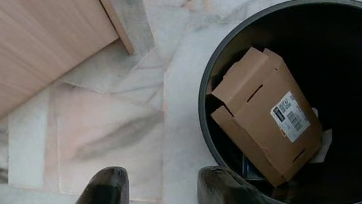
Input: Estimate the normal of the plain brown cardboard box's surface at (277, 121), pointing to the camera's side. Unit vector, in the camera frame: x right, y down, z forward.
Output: x=0.47, y=0.12, z=-0.87
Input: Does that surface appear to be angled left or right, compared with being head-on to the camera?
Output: right
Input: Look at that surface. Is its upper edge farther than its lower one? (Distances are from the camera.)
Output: nope
